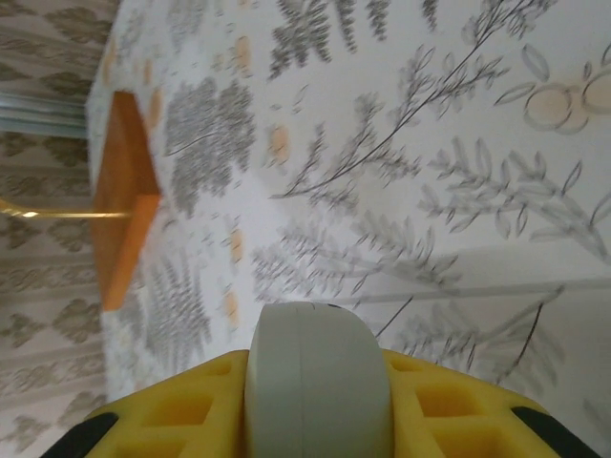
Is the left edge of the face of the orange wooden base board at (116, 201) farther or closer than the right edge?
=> Farther.
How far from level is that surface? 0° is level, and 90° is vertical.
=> 1°.
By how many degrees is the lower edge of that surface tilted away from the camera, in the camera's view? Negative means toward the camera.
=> 4
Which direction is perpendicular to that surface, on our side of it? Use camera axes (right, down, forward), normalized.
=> x=-0.78, y=0.05, z=-0.63
